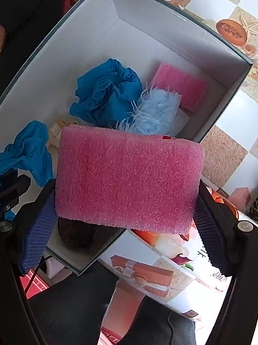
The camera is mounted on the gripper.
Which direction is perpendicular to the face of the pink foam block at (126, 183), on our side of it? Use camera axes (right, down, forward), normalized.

(-0.05, 0.17, -0.99)

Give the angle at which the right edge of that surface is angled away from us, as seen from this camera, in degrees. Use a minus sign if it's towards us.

-3

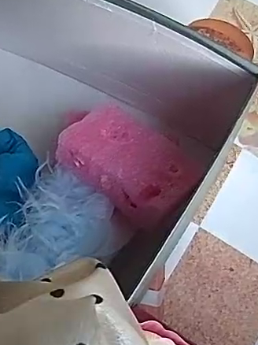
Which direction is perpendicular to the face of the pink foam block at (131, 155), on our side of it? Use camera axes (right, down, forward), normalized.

(0.20, -0.64, -0.74)

